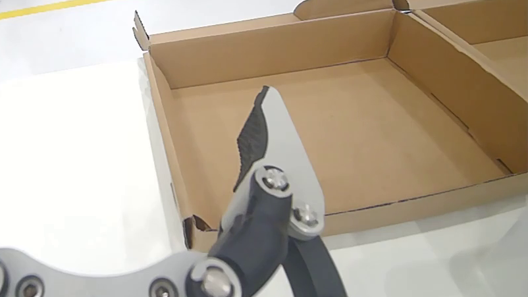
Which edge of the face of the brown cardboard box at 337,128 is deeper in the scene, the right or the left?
right

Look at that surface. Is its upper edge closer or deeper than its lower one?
deeper

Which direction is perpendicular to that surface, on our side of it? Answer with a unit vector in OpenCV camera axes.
(0.17, -0.61, -0.78)

